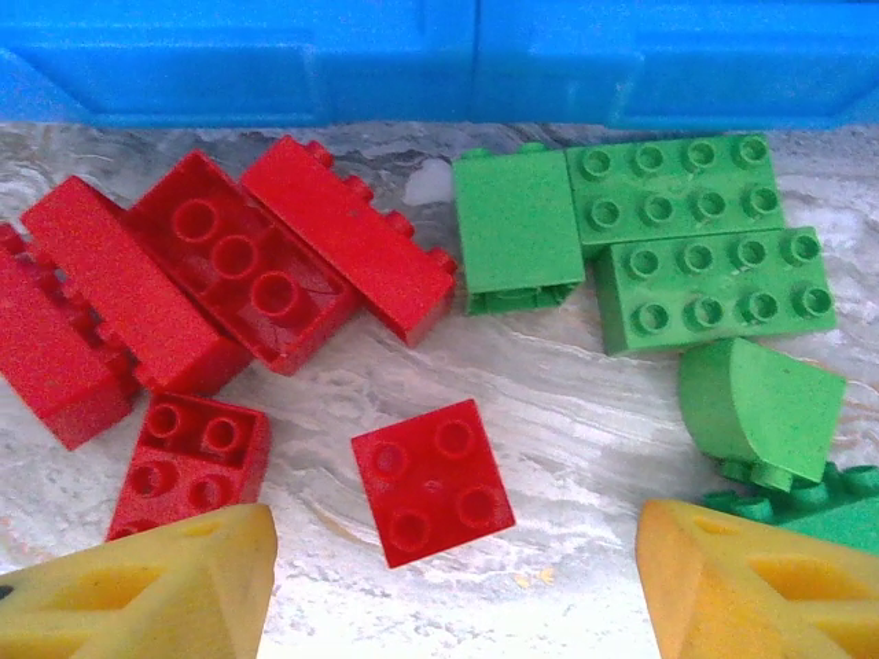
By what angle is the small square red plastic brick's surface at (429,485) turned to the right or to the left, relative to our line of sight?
Left by 1 degree.
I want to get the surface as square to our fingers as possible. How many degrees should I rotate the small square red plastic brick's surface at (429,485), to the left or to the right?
Turn it left by 2 degrees.
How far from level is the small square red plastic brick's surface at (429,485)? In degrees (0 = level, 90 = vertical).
1 degree.
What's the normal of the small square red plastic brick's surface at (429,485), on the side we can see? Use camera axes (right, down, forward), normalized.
x=-0.01, y=-0.16, z=-0.99
